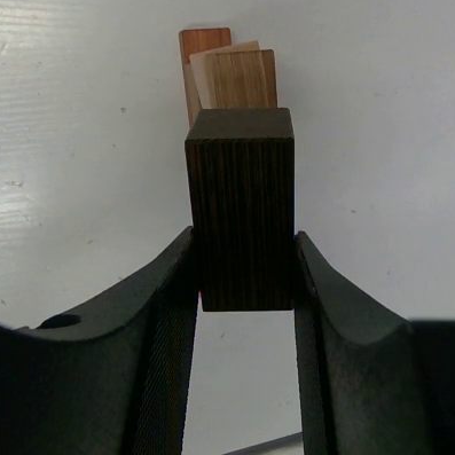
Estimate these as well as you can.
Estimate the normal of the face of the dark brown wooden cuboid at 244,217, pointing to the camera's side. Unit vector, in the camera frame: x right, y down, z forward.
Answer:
[-0.01, 0.50, -0.87]
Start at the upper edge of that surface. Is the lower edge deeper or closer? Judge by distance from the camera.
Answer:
deeper
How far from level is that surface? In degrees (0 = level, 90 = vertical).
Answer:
18°
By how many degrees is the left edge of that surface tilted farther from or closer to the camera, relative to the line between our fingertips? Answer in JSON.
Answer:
{"direction": "closer", "degrees": 4}
